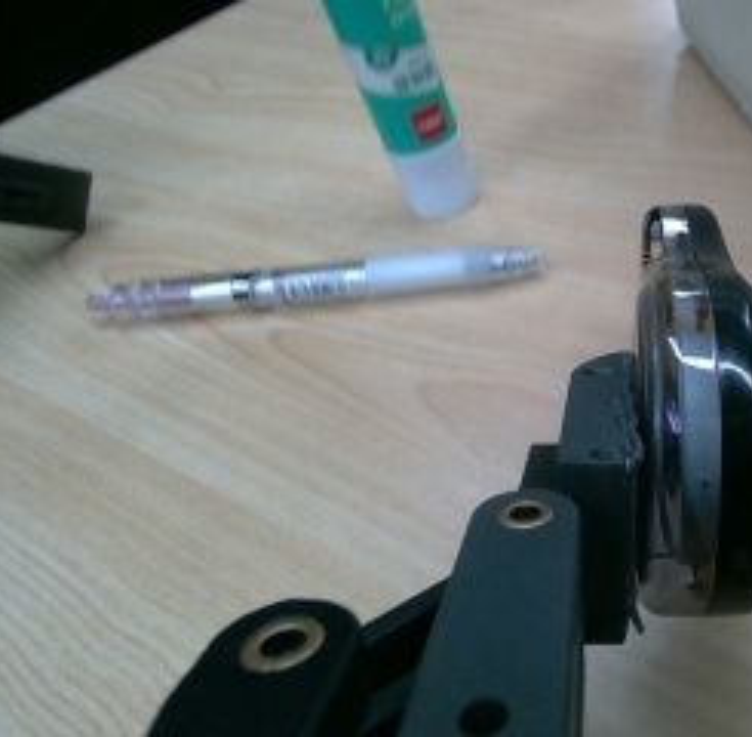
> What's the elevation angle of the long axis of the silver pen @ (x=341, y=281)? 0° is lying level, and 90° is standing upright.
0°
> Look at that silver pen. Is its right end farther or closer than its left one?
closer
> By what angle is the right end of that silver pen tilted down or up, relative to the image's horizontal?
up by 6°
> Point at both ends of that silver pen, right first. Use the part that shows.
(x=542, y=260) and (x=87, y=307)
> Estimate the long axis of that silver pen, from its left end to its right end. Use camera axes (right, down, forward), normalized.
[0.89, -0.08, -0.44]
